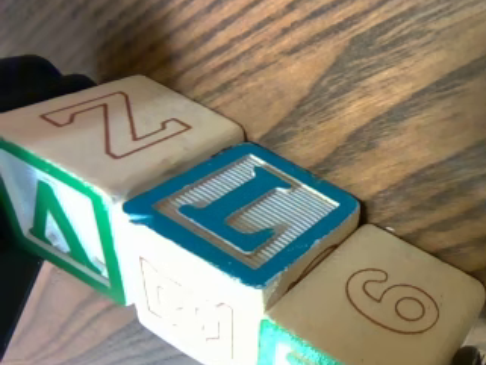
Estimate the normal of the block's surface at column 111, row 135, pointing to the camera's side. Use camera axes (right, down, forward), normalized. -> [-0.04, -0.76, -0.65]
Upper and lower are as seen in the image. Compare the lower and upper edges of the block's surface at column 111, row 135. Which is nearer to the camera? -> Lower
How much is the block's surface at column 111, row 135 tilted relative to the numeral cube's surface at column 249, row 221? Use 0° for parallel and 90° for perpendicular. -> 4°
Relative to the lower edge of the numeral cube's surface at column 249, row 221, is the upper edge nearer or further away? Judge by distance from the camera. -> Further away
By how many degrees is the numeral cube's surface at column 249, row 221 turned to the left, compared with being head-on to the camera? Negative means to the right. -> -1
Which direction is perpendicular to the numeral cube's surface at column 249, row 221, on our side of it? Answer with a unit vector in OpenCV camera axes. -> [0.02, -0.73, -0.68]
